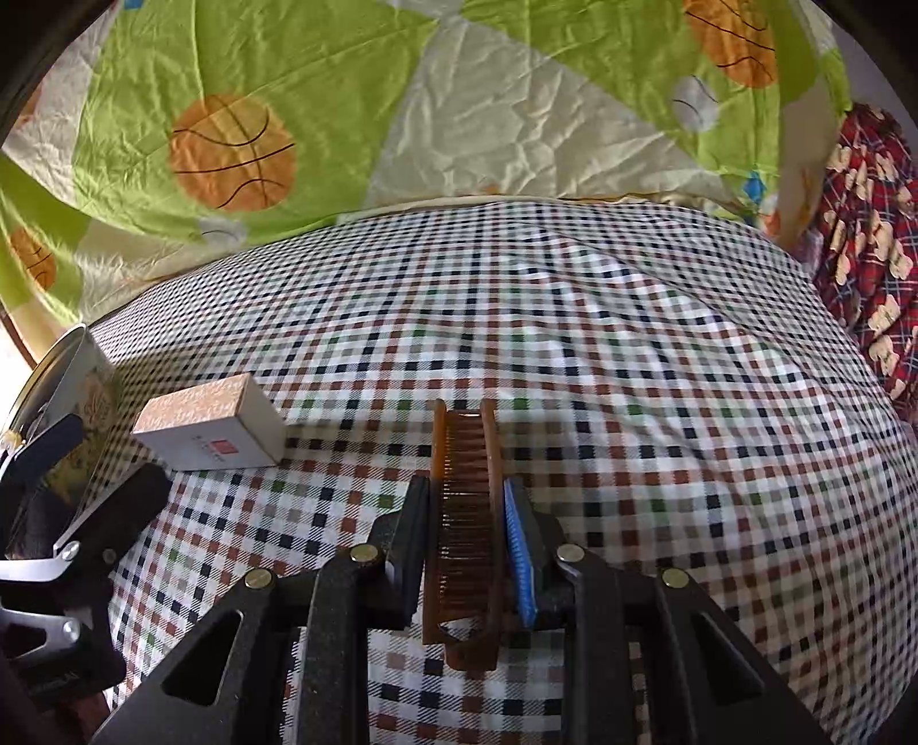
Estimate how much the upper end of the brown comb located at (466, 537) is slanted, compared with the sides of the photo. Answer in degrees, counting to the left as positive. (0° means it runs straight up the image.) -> -1
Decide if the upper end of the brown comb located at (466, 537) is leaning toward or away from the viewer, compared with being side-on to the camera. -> away from the viewer
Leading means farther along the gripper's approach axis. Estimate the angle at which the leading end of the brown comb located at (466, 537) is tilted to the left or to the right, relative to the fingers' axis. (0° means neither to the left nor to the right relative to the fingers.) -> to the right by 2 degrees
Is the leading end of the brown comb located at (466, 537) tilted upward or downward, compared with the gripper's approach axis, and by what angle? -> upward by 36 degrees
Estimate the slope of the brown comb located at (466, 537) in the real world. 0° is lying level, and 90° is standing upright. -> 1 degree
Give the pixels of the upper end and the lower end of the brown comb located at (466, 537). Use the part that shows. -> (469, 399) and (463, 673)
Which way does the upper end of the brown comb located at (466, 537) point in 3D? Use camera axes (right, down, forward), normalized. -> x=0.03, y=-0.74, z=0.67
